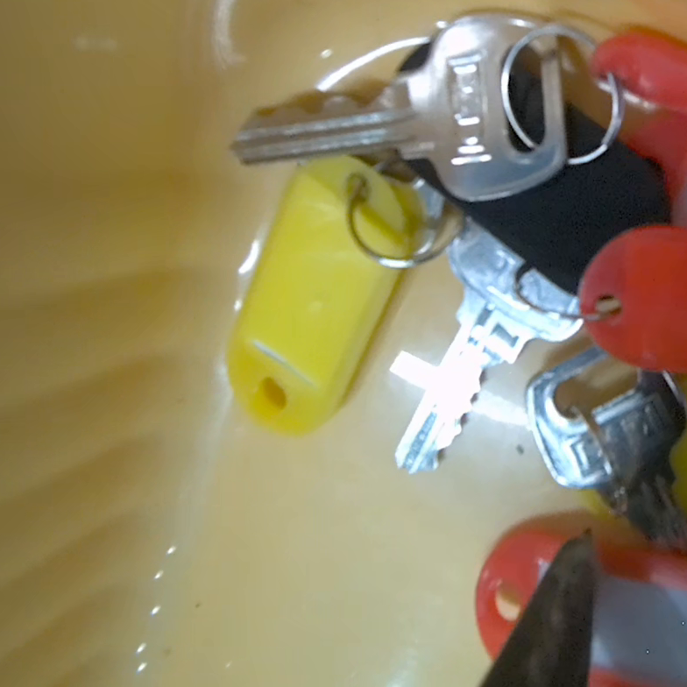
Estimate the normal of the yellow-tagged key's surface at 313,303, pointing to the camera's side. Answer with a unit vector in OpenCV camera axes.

(-0.44, 0.43, -0.79)

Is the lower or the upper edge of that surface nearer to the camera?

upper

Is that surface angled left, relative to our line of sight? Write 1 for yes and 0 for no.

1

